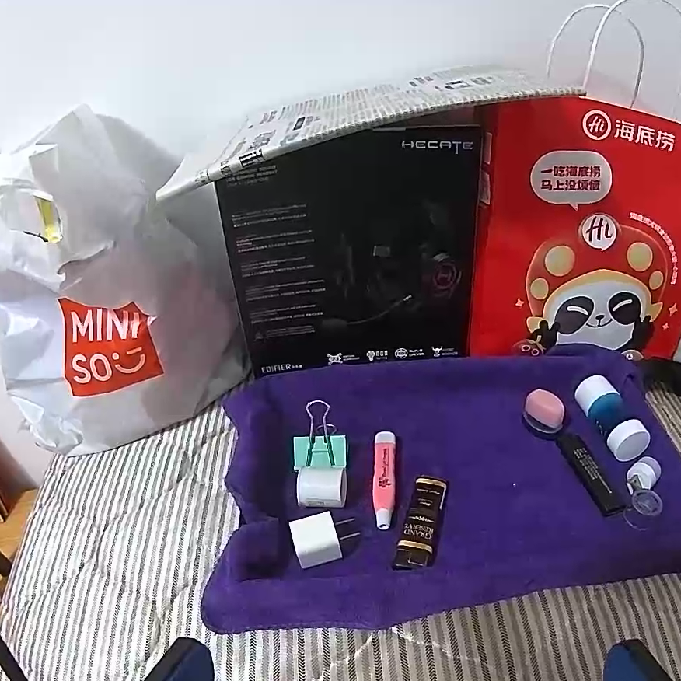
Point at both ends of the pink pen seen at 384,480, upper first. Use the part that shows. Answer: 384,431 and 383,529
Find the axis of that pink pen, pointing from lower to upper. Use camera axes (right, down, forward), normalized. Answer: [0.08, -0.56, 0.83]
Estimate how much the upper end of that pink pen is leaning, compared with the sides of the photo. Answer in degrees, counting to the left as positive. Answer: -1
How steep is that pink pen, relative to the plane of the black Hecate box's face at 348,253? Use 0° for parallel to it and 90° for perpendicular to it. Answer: 83 degrees
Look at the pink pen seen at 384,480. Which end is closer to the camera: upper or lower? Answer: Lower
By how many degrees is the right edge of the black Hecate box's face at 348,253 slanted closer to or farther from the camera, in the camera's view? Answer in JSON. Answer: {"direction": "farther", "degrees": 2}
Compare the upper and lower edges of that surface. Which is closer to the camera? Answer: Upper
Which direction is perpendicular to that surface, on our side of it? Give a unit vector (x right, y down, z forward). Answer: [0.03, 0.52, -0.86]
